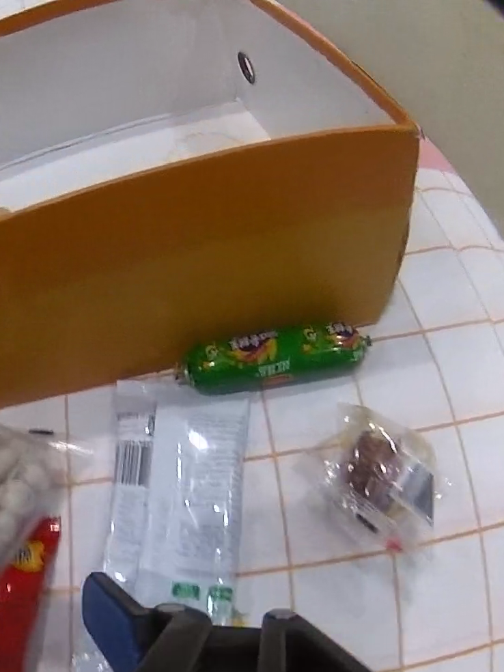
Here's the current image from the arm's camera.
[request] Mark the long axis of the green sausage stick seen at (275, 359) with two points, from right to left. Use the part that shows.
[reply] (371, 344) and (177, 377)
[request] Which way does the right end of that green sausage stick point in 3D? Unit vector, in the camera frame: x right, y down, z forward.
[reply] [0.97, -0.19, 0.12]
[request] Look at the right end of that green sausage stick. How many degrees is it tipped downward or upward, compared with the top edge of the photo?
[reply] 10 degrees up.
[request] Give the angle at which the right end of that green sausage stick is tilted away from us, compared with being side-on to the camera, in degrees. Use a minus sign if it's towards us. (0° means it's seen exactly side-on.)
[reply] 10
